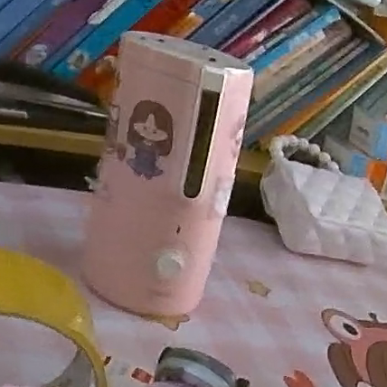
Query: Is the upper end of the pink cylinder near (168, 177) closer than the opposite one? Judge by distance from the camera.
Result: yes
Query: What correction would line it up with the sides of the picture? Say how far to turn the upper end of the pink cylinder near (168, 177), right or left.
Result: turn it 13° left
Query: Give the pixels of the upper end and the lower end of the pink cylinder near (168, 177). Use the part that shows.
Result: (193, 42) and (133, 312)
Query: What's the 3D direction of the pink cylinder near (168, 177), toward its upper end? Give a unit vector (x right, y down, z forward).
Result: (0.27, -0.91, -0.31)
